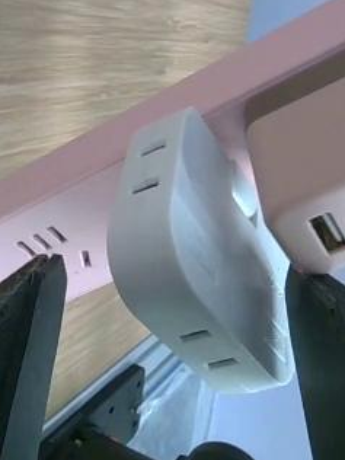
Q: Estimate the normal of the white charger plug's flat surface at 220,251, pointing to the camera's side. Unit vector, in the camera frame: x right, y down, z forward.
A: (0.82, -0.31, -0.48)
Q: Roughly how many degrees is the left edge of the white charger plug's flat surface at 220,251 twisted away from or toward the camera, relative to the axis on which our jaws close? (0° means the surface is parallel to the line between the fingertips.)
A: 56° toward
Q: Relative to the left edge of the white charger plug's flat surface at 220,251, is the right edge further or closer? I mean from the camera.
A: further
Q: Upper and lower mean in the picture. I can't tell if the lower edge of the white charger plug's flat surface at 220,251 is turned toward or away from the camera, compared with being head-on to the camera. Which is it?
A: toward
